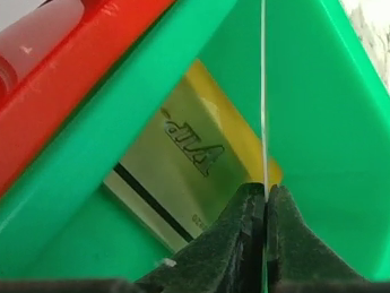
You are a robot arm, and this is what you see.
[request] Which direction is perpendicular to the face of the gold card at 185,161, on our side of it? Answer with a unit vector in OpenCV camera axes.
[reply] [0.62, -0.03, -0.78]
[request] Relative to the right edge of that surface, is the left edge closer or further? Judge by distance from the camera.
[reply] Closer
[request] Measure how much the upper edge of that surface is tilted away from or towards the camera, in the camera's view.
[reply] 0°
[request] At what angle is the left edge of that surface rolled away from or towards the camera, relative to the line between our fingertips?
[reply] 49° towards the camera
